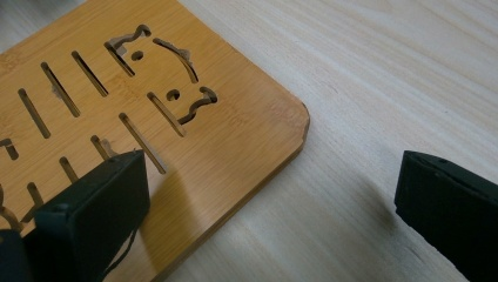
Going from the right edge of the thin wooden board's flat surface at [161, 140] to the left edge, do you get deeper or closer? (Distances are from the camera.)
Deeper

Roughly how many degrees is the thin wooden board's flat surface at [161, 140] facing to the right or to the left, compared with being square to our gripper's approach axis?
7 degrees to the left

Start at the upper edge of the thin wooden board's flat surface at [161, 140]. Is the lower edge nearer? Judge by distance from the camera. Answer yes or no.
Yes

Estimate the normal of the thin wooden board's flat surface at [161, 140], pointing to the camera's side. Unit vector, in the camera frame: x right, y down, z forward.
(-0.08, -0.36, -0.93)

